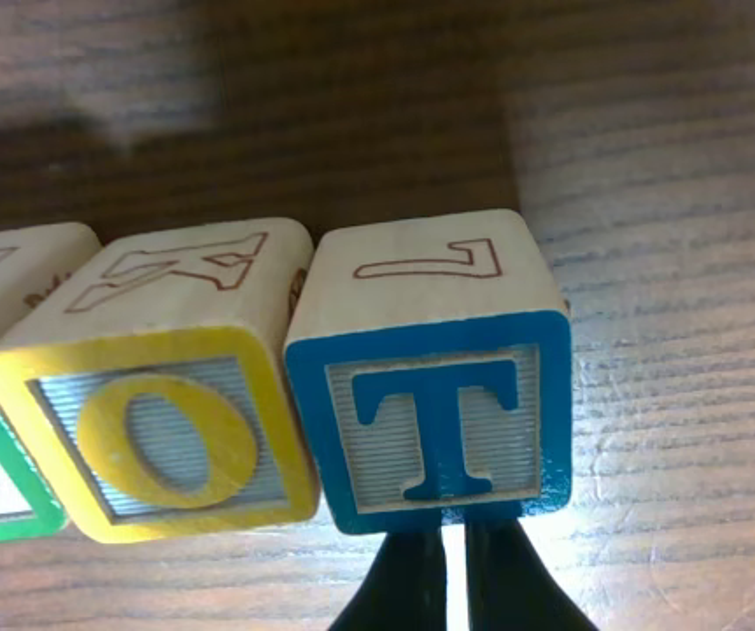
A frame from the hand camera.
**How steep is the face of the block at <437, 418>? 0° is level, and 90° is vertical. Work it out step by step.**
Normal (right, down, forward): (-0.05, 0.45, -0.89)
Up: (-0.05, 0.49, -0.87)
Result: 2 degrees

